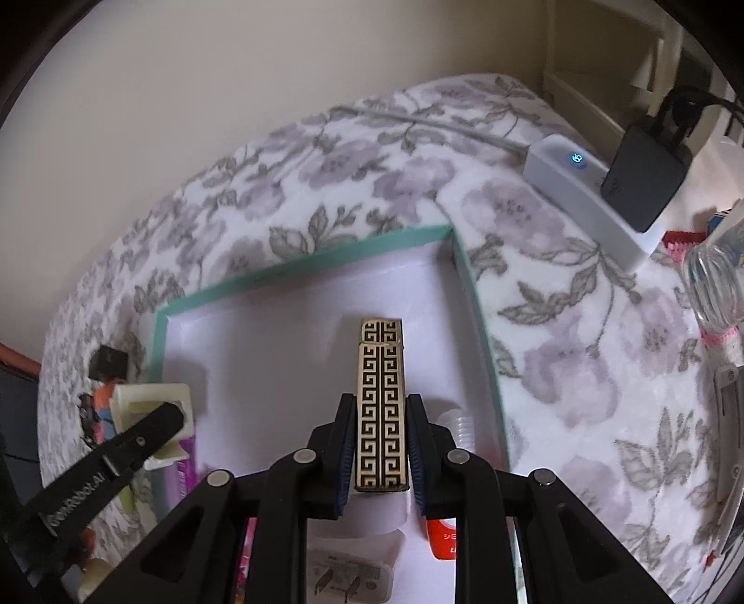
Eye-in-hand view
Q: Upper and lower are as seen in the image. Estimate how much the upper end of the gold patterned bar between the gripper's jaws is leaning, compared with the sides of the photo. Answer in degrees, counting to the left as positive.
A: 0
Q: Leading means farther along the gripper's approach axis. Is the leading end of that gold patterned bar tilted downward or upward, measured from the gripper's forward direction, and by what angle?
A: Up by 41 degrees
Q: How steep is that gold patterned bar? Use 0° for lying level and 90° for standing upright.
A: 15 degrees
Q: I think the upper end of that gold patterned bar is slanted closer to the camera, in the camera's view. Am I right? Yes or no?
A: No
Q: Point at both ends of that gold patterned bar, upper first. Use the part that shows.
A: <380, 318> and <381, 492>
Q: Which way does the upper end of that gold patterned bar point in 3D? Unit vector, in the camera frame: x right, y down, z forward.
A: (0.01, -0.77, 0.64)
